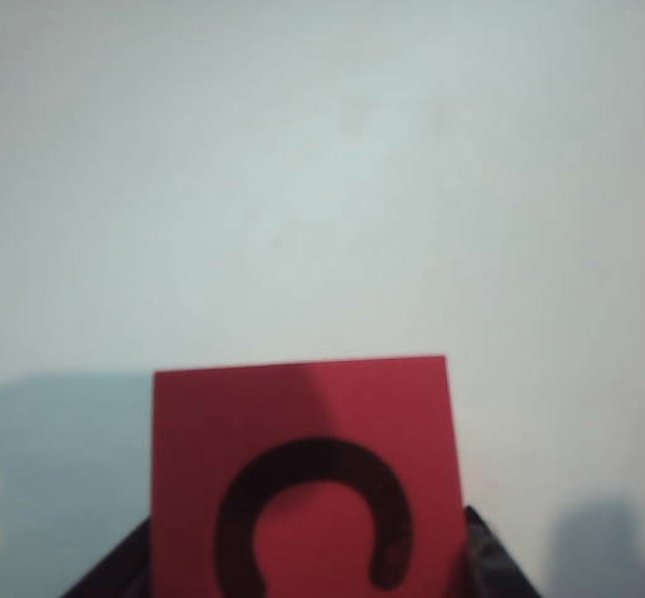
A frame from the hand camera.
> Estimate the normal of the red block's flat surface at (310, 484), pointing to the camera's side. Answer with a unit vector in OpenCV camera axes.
(0.03, -0.27, -0.96)
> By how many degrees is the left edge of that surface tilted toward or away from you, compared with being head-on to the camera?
0 degrees
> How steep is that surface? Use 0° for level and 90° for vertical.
2 degrees
